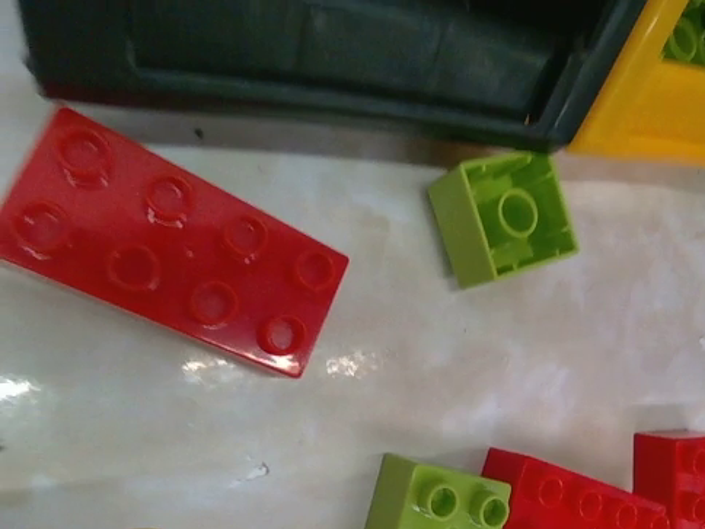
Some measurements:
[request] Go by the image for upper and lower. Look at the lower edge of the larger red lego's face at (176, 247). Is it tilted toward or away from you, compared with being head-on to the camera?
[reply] toward me
